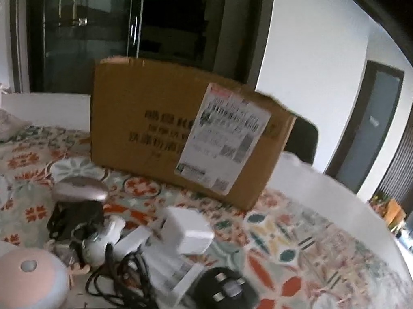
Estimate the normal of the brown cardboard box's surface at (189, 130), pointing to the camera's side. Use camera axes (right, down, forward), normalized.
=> (-0.04, 0.40, -0.91)
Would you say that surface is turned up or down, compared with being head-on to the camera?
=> Down
